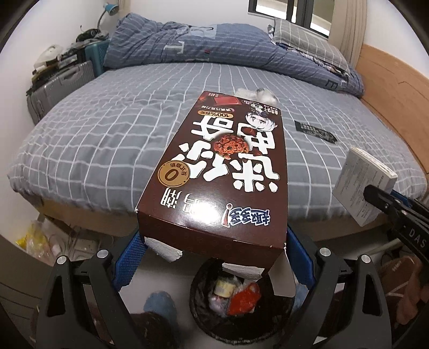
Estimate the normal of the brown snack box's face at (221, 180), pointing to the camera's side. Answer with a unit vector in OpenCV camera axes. (0.11, -0.58, -0.81)
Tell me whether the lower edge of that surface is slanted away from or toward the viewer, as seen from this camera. toward the viewer
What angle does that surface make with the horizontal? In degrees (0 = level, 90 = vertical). 8°
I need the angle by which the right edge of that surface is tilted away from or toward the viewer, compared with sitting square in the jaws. away from the viewer by 5°
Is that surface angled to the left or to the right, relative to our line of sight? to the right
